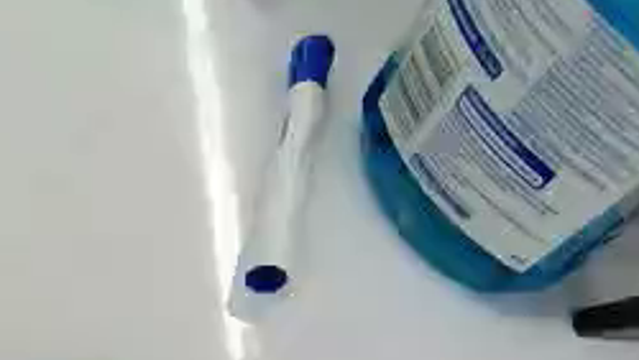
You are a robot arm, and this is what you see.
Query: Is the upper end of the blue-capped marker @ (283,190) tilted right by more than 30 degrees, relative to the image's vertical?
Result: Nope
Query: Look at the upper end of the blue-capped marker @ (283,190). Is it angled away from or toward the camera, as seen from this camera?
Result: Away from the camera
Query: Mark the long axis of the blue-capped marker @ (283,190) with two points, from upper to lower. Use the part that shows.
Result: (320,34) and (250,319)
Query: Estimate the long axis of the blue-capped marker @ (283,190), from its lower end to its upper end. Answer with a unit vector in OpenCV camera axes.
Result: x=0.10, y=-0.72, z=0.68
